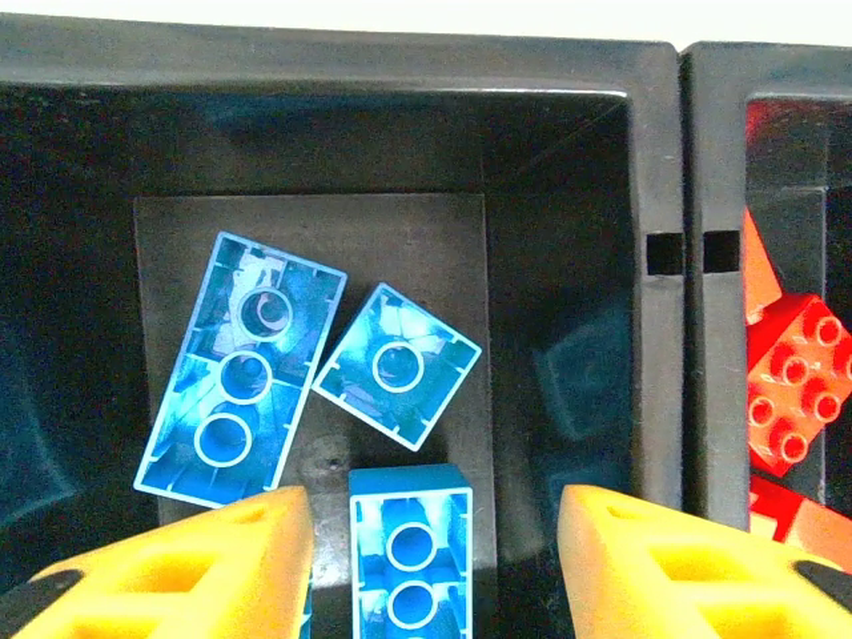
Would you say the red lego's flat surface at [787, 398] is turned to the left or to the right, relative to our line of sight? Right
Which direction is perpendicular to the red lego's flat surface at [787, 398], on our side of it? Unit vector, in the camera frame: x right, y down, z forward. (0.14, 0.00, -0.99)
